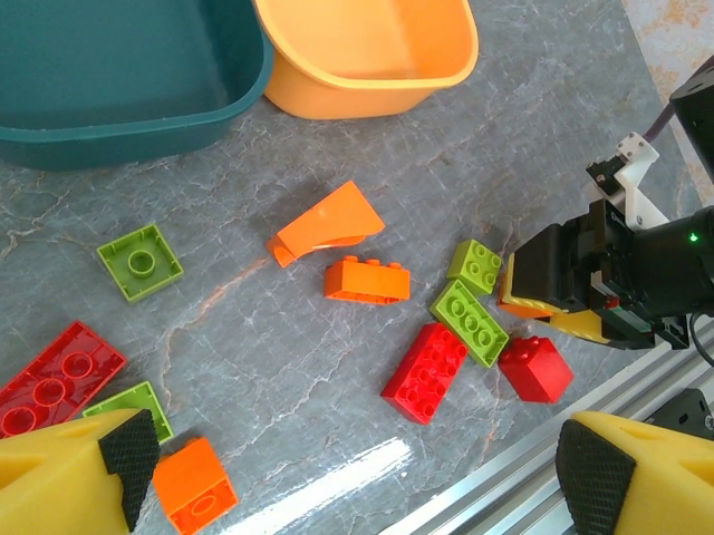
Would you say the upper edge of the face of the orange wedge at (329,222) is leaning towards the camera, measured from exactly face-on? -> nope
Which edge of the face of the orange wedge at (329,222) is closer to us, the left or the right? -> the left edge
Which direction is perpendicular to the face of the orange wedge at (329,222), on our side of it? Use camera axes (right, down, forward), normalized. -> x=0.43, y=-0.18, z=-0.89
